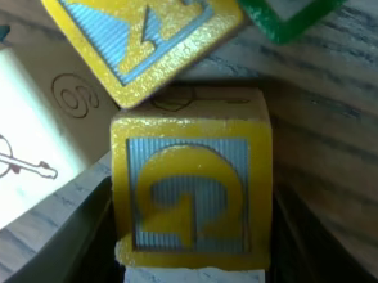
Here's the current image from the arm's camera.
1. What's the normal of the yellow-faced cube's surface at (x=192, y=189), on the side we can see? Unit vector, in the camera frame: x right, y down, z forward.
x=-0.10, y=0.32, z=-0.94
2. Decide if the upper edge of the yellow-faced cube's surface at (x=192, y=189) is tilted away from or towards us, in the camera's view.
Towards us
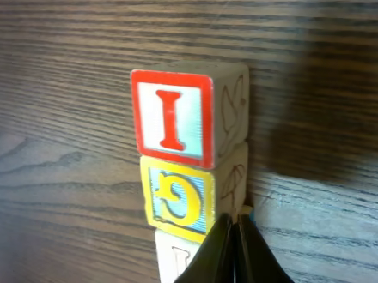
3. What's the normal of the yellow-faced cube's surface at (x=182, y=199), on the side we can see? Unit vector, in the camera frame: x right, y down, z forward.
x=-0.51, y=0.33, z=-0.80
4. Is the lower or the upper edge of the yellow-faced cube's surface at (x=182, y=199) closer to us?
The upper edge
